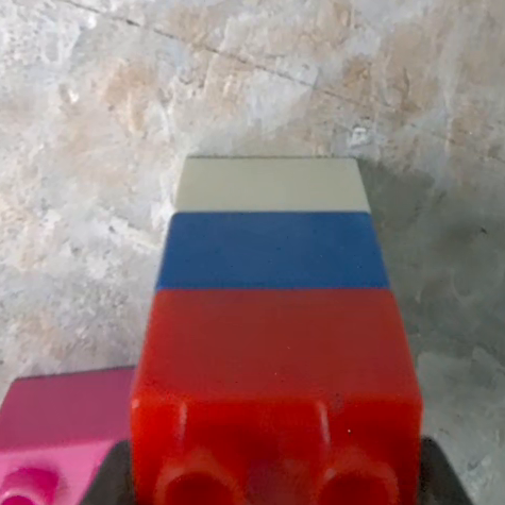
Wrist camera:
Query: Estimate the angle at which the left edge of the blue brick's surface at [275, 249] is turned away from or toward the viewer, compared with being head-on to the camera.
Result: Toward by 2 degrees.
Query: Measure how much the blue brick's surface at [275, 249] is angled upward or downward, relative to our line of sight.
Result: Up by 59 degrees.
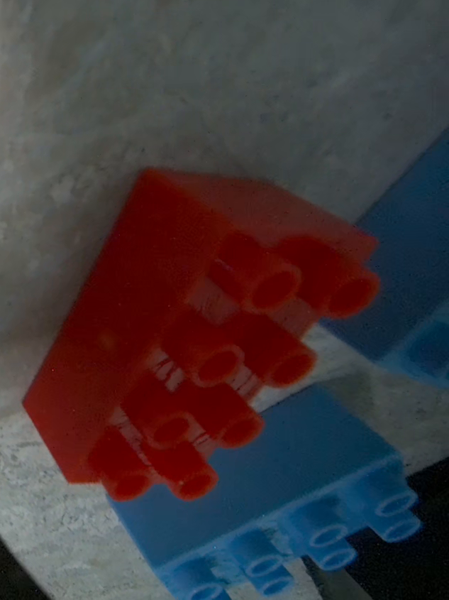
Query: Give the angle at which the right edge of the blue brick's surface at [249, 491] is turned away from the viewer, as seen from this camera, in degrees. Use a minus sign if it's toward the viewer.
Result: -4
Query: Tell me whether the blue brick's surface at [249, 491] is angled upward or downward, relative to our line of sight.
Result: Up.
